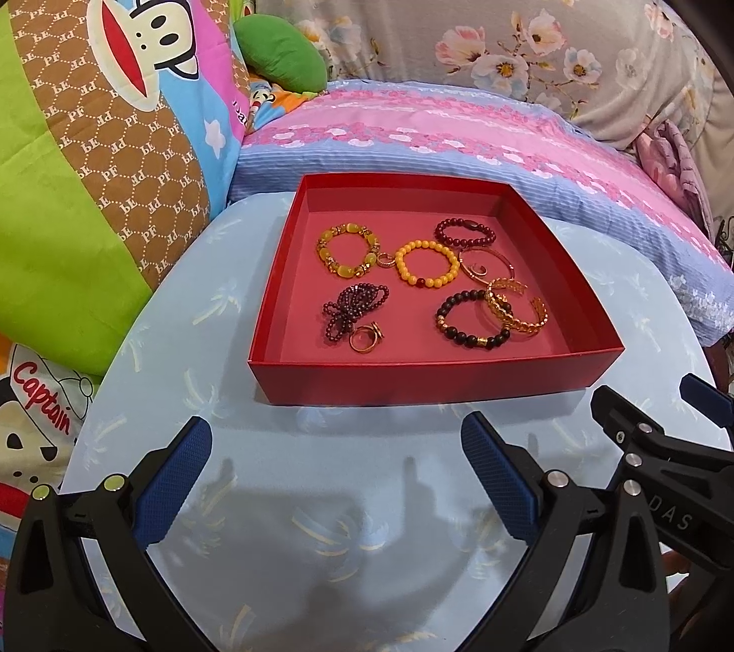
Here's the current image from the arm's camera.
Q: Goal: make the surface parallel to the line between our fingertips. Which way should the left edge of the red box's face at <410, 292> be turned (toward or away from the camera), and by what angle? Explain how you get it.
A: Normal (right, down, forward): (0.02, -0.63, -0.77)
Line between the fingertips: (0.99, 0.01, 0.12)
Result: turn it 4 degrees toward the camera
